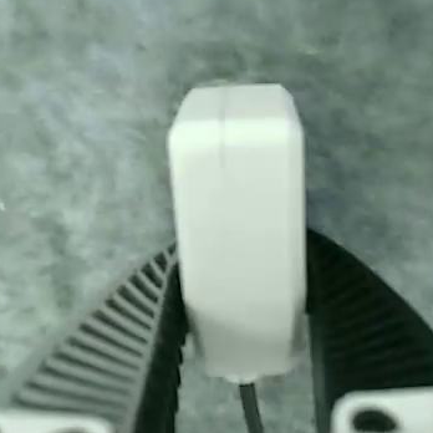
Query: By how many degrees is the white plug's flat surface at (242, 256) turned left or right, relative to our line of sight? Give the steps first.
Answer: Normal (right, down, forward): (-0.10, 0.55, -0.83)
Result: 4° left.
